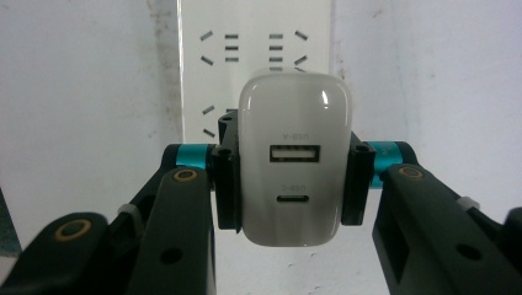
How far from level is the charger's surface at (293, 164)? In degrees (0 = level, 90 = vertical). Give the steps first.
Normal (right, down, forward): x=-0.03, y=0.28, z=-0.96
Up: x=-0.02, y=0.16, z=-0.99
Result: 7°
